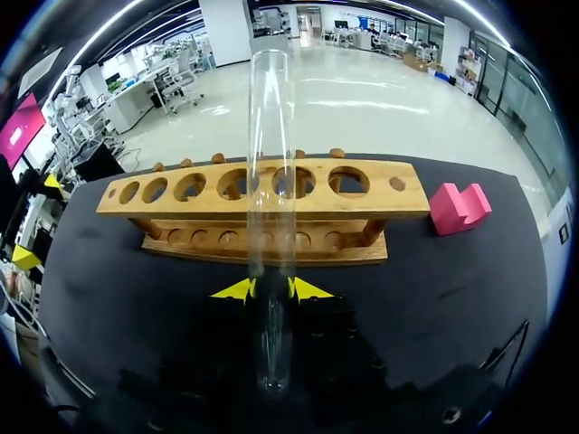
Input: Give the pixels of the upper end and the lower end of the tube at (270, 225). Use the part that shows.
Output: (272, 50) and (273, 398)
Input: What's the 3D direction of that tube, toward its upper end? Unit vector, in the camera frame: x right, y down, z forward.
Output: x=0.00, y=-1.00, z=-0.03
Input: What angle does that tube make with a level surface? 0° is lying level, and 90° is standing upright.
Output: 34°
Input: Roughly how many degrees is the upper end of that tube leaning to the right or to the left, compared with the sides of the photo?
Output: 0°
